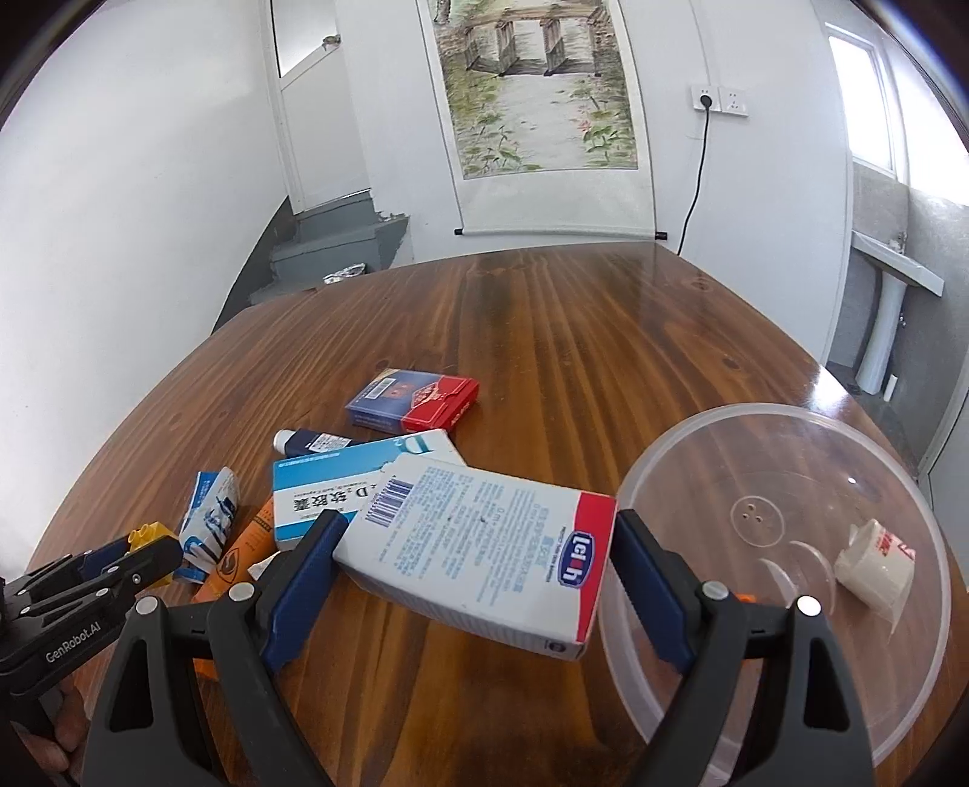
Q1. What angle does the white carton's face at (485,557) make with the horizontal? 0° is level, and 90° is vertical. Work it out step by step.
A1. Normal (right, down, forward): [-0.09, -0.79, -0.61]
Up: [-0.15, -0.82, -0.56]
Result: 5°.

